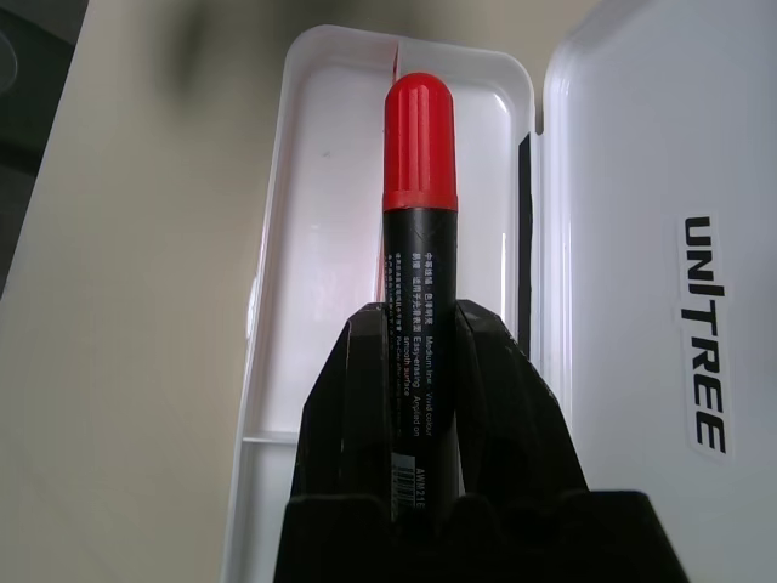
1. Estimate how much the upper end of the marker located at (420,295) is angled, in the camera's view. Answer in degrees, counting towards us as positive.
-8
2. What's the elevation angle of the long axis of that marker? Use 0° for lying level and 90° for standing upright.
4°.
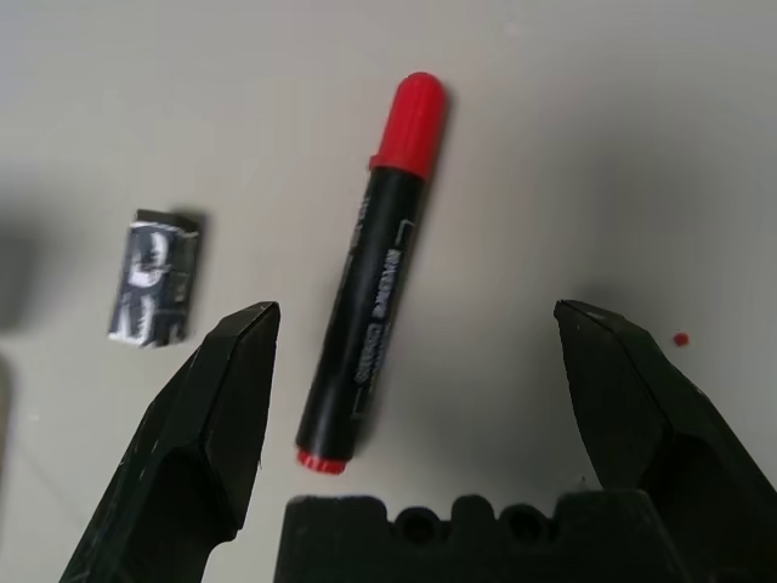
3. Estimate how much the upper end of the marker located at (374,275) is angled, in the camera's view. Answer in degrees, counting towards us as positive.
-2
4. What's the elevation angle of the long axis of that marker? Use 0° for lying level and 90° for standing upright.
0°.
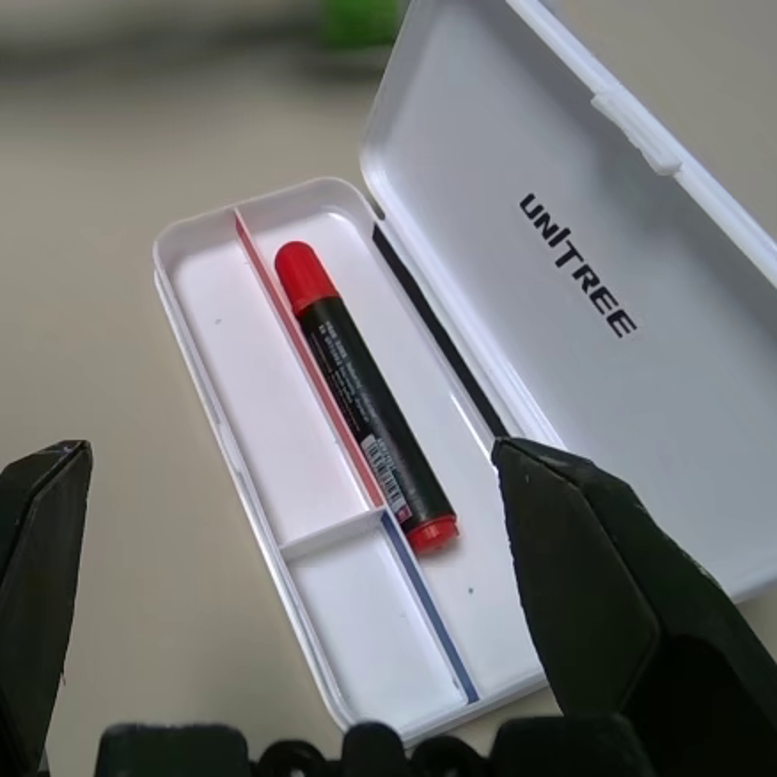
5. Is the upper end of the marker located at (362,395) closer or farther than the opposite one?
Farther.
